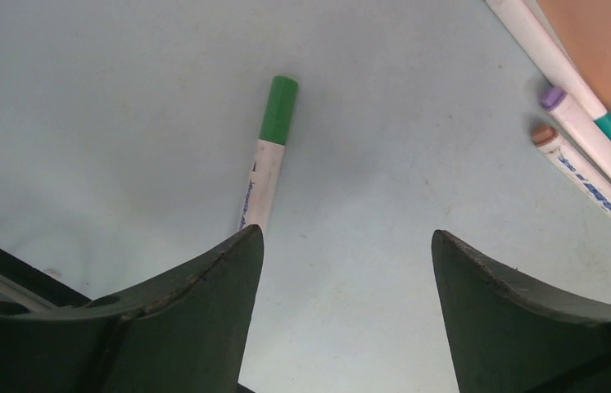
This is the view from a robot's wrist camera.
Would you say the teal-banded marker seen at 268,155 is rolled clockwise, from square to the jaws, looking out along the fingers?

Yes

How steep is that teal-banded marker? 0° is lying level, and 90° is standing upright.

8 degrees

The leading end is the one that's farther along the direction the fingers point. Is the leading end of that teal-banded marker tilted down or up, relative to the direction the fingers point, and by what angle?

Up by 53 degrees

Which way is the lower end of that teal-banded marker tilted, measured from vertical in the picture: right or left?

Left

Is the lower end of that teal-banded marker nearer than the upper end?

No

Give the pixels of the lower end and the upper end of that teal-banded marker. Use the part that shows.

251,232 and 286,76

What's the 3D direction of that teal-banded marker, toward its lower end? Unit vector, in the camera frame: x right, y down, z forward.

[-0.23, 0.94, 0.25]

